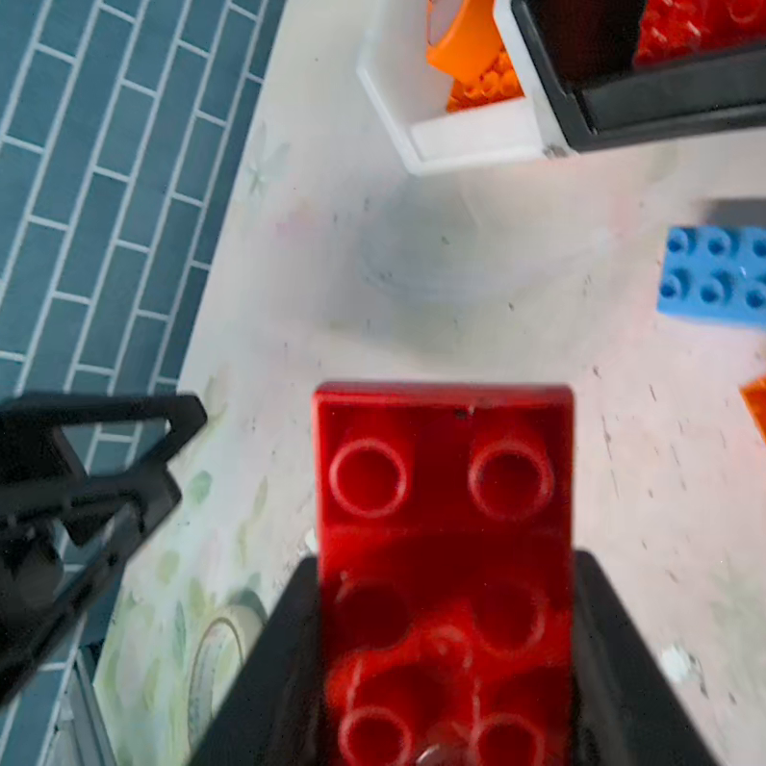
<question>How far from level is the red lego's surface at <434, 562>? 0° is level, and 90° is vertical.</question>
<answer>52°.</answer>
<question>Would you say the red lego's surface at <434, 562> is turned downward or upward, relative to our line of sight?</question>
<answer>Down.</answer>
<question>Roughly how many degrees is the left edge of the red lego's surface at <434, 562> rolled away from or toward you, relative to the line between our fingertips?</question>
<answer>Away by 3°.</answer>
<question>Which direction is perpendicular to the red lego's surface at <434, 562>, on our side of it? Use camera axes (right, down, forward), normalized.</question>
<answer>(-0.13, 0.25, -0.96)</answer>
